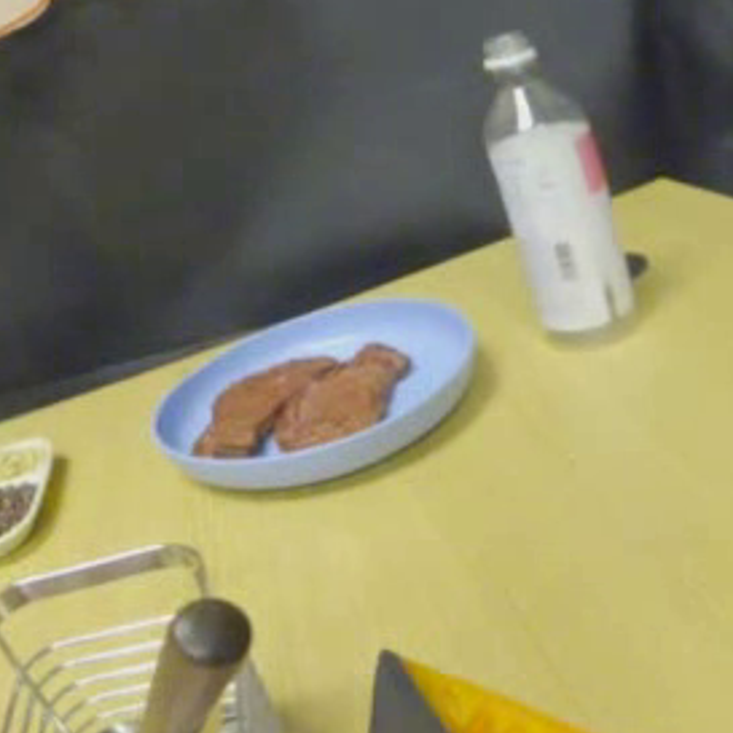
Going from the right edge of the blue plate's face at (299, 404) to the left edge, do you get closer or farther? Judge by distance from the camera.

Farther

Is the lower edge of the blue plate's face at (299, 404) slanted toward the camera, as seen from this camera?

Yes

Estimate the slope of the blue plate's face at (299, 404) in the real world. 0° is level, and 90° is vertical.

4°

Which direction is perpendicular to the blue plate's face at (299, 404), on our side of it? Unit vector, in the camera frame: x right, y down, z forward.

(-0.33, -0.84, -0.42)

